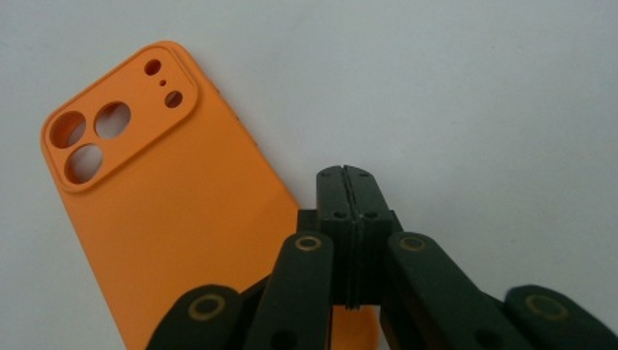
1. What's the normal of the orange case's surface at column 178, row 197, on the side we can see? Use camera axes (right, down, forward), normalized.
x=-0.14, y=-0.23, z=-0.96
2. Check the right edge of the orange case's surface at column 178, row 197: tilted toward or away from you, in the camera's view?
toward me
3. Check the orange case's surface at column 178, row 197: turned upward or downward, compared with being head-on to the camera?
upward
